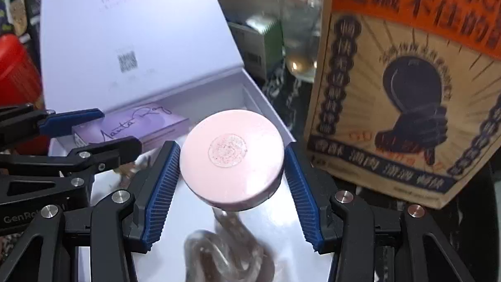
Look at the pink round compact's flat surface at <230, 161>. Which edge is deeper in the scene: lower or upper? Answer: the upper edge
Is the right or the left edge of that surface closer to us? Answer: the right edge
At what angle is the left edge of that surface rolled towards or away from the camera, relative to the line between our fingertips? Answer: 9° away from the camera
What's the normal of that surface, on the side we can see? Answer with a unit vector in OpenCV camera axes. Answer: (-0.10, -0.50, -0.86)
